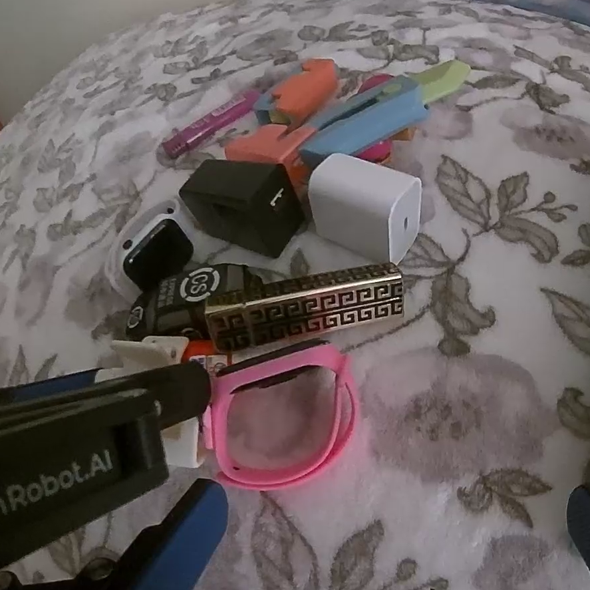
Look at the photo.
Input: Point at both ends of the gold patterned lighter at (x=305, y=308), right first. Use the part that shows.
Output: (x=403, y=287) and (x=208, y=331)
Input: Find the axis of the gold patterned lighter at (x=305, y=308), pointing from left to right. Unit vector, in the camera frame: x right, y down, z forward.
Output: (0.98, -0.21, 0.08)
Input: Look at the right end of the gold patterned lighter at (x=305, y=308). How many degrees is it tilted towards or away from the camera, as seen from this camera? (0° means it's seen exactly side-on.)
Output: 6° away
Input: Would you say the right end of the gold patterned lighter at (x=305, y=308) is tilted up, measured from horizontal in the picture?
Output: yes
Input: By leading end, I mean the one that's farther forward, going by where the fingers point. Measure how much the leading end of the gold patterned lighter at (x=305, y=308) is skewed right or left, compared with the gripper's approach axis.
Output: 71° right
